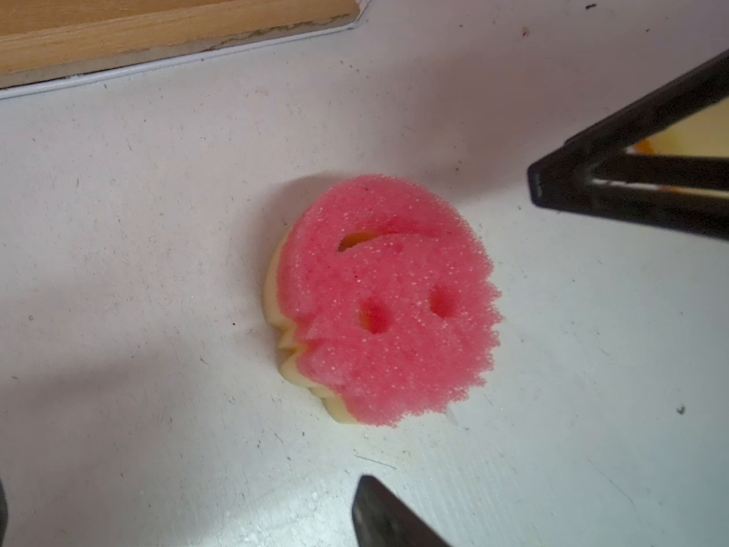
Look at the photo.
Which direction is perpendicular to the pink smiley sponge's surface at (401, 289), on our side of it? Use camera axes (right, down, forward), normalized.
(0.55, -0.31, -0.78)
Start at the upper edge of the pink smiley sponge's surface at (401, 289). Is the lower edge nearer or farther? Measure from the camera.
nearer
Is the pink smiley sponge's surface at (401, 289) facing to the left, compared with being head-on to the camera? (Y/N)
N
